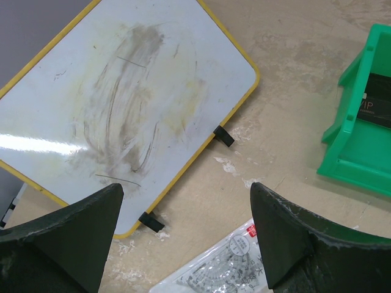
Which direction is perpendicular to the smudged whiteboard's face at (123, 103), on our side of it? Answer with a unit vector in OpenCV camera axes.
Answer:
(0.31, 0.12, -0.94)
